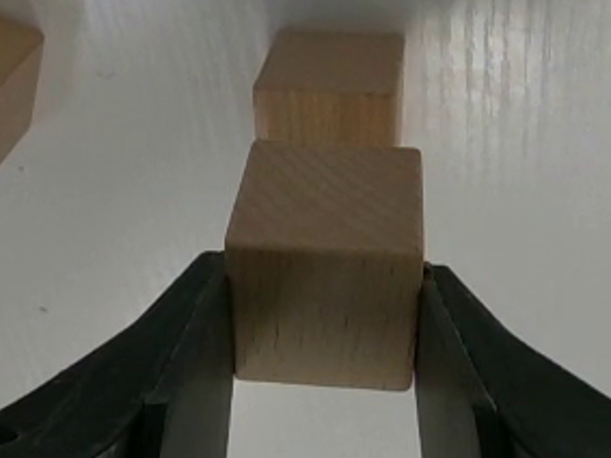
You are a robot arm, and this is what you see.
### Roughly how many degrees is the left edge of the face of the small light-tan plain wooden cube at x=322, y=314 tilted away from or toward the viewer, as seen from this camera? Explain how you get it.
Normal (right, down, forward): x=-0.08, y=0.54, z=-0.84
Result: Away by 4 deg

